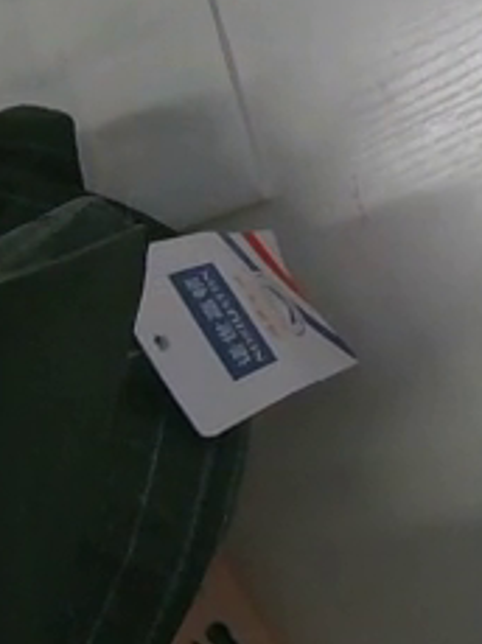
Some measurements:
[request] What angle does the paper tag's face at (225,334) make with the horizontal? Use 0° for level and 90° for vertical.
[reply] 90°
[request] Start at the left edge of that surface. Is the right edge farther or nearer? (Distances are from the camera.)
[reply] farther
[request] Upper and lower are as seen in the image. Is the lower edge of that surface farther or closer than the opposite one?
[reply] closer
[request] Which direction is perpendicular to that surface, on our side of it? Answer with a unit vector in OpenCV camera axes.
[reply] x=0.66, y=-0.48, z=-0.58
